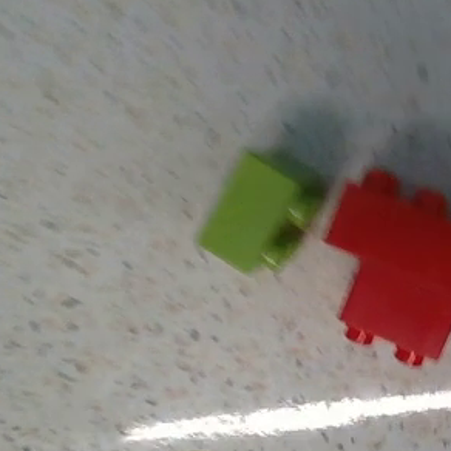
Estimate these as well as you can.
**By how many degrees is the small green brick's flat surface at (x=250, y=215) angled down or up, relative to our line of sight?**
down by 5°

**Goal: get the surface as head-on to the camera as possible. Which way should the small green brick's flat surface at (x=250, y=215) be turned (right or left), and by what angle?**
turn it right by 19°

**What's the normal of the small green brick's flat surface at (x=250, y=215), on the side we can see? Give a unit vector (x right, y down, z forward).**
[-0.37, 0.10, -0.92]

